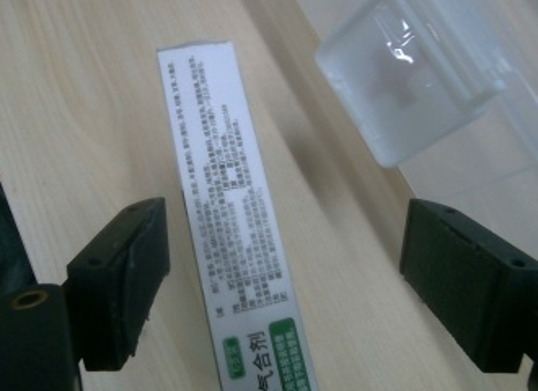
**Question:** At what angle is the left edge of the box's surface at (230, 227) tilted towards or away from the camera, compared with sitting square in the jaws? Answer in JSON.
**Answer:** {"direction": "towards", "degrees": 4}

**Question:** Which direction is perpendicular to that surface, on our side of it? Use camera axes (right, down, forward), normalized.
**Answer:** (0.13, -0.20, -0.97)

